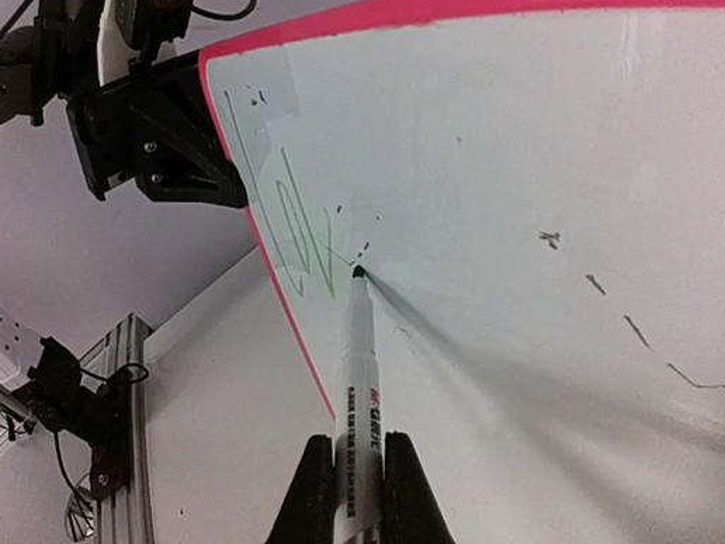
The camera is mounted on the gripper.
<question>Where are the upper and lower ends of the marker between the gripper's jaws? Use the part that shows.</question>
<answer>column 360, row 266 and column 358, row 543</answer>
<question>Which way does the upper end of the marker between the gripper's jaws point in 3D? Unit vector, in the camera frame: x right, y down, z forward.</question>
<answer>x=0.00, y=-0.57, z=0.82</answer>
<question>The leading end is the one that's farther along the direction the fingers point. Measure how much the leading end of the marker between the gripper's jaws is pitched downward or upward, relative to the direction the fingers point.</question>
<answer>1° upward</answer>
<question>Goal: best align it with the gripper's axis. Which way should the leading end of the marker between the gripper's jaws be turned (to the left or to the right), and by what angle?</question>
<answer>0°</answer>
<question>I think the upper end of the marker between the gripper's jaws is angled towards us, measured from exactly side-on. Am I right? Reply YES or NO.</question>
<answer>NO</answer>
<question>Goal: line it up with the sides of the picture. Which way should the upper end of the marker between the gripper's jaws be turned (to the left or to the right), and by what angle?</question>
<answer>0°</answer>
